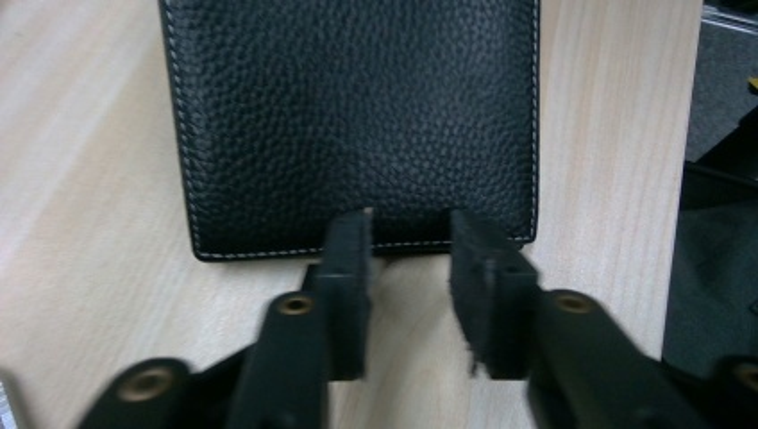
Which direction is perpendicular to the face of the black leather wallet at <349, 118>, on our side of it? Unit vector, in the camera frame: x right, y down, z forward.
(0.12, 0.07, -0.99)
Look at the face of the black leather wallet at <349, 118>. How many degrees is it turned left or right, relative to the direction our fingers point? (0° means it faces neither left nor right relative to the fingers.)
7 deg right.
